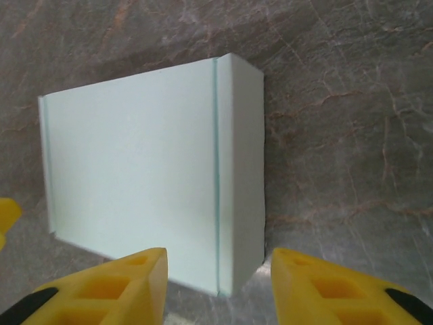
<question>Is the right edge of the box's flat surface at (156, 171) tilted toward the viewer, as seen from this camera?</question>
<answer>Yes</answer>
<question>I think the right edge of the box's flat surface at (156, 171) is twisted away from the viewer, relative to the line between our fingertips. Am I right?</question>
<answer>No</answer>
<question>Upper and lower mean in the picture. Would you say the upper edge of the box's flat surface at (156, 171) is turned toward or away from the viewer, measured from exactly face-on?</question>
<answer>Toward the viewer</answer>
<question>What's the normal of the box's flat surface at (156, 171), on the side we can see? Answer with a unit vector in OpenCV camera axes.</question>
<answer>x=-0.54, y=0.09, z=-0.84</answer>
